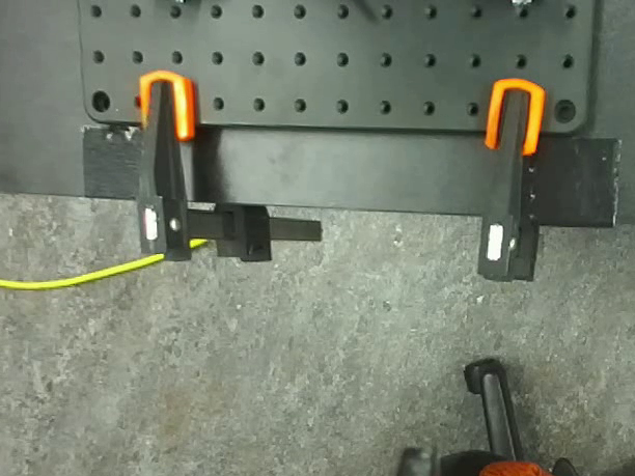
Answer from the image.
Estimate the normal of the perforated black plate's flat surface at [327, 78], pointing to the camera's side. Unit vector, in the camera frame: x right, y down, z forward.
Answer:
(-0.38, 0.05, -0.92)
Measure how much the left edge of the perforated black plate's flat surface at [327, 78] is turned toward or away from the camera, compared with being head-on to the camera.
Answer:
21° away
